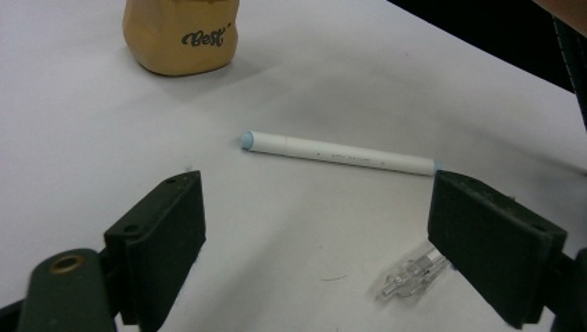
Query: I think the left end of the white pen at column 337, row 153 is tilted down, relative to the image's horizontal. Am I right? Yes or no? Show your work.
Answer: Ends: left column 242, row 139; right column 440, row 168
Result: no
